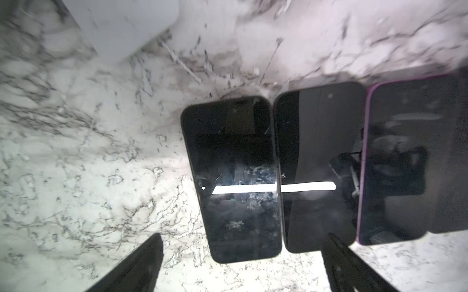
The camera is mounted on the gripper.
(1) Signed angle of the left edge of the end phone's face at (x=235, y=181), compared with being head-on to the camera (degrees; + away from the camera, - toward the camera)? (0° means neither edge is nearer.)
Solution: 1
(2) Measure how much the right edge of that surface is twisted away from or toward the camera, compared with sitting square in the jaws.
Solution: 0°
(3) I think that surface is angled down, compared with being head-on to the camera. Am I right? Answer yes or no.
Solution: yes
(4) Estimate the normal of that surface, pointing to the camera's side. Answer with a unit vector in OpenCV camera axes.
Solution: x=-0.03, y=0.28, z=-0.96
